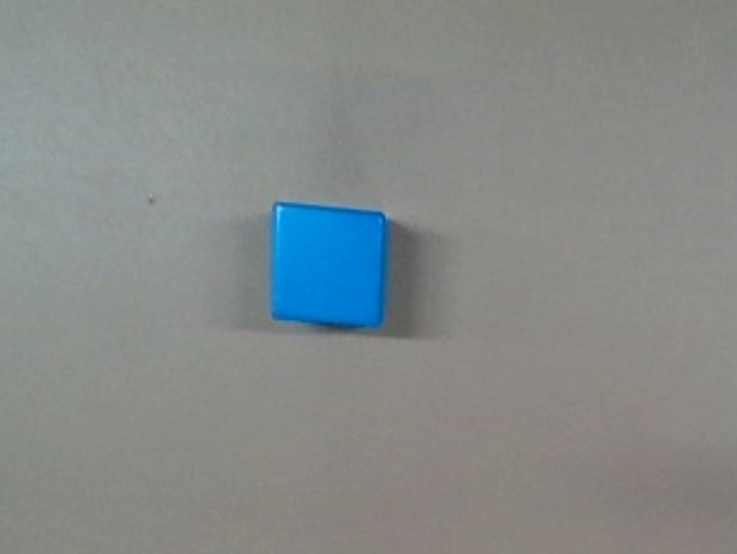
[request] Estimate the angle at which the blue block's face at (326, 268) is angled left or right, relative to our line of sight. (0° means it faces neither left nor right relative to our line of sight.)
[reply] Left by 4 deg.
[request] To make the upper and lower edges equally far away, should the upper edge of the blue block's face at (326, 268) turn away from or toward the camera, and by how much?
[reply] 0 deg.
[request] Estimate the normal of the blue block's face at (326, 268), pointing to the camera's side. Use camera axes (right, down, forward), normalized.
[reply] [-0.03, 0.01, -1.00]
